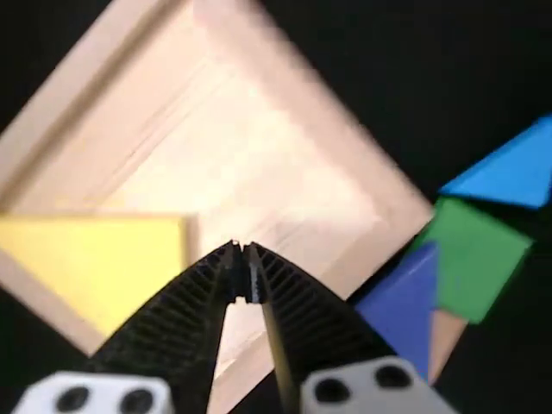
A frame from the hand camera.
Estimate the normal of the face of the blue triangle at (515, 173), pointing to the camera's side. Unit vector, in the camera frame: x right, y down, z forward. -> (0.02, 0.19, -0.98)
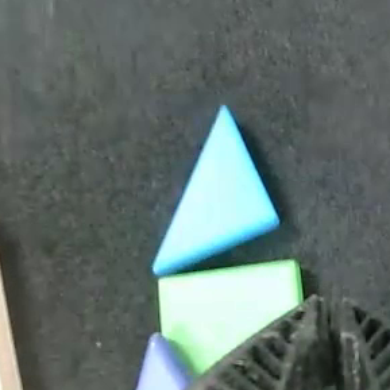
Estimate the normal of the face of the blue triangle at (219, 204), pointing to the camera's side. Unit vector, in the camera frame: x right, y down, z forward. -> (-0.31, -0.21, -0.93)
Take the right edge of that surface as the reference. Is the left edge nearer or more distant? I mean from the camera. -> More distant.
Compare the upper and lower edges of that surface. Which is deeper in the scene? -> Upper.
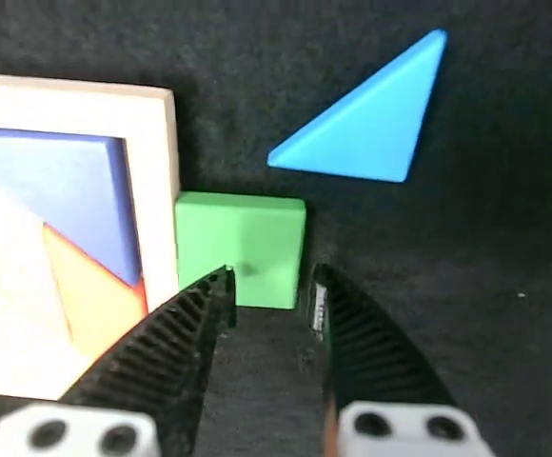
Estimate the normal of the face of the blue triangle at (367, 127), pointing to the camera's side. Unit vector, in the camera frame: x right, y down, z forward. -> (-0.10, 0.52, -0.85)
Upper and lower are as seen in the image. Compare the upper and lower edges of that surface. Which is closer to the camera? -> Upper.
